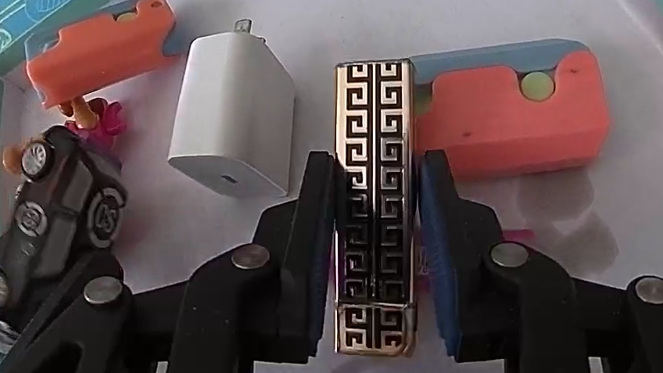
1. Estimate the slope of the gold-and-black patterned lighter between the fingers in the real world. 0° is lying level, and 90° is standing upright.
13°
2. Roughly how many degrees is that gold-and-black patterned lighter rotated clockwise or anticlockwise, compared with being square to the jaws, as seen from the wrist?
1° anticlockwise
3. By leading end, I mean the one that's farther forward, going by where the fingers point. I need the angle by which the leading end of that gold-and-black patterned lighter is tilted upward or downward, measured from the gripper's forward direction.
56° upward
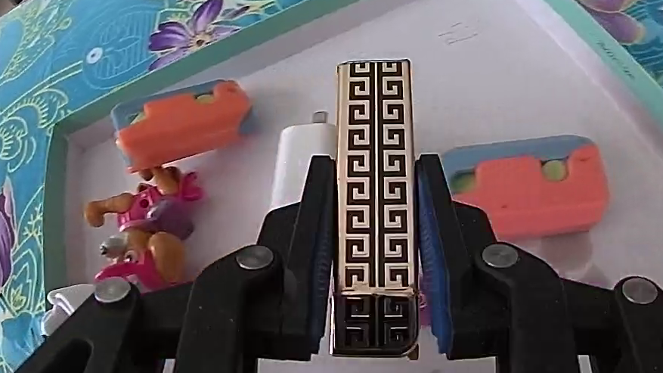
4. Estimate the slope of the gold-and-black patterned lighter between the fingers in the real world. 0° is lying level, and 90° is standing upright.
7°
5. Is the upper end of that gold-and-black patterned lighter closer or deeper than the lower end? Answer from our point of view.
deeper
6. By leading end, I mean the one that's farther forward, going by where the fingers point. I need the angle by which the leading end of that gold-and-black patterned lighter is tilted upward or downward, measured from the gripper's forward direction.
41° upward
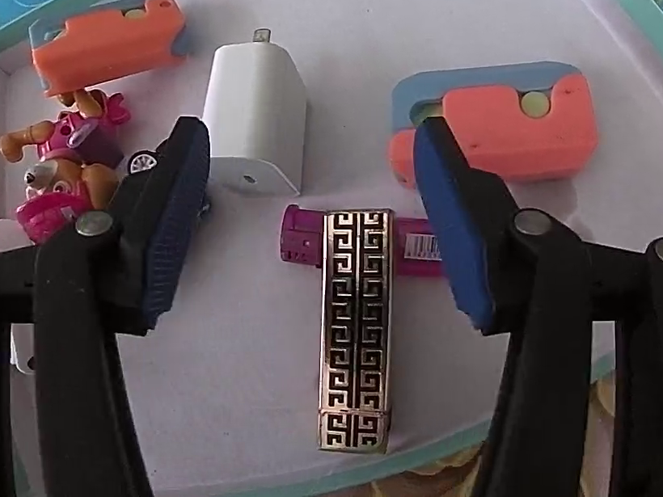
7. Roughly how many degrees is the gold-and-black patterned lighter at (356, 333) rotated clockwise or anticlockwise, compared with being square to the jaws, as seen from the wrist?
0°
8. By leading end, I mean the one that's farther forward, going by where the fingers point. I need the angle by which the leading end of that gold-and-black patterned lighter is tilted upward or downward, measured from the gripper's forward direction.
47° upward
